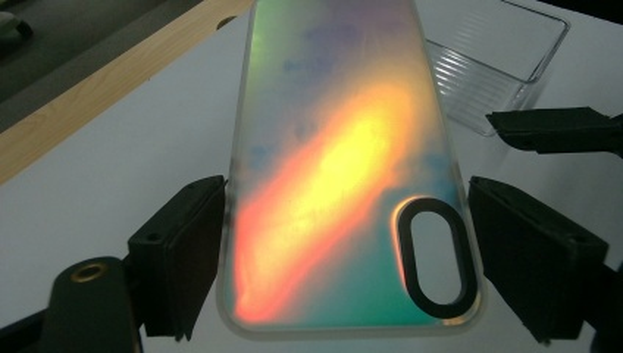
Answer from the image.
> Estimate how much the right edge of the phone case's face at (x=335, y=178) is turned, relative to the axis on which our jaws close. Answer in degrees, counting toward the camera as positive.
2
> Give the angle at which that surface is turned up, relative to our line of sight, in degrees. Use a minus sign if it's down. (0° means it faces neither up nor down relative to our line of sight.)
27
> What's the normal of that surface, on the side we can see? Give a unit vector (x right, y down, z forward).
[-0.03, -0.45, -0.89]
